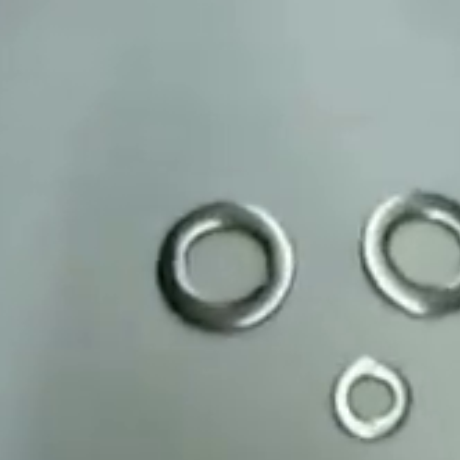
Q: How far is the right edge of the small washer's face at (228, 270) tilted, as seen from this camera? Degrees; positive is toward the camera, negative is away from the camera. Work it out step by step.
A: Normal (right, down, forward): [-0.06, -0.48, -0.87]
Result: 4
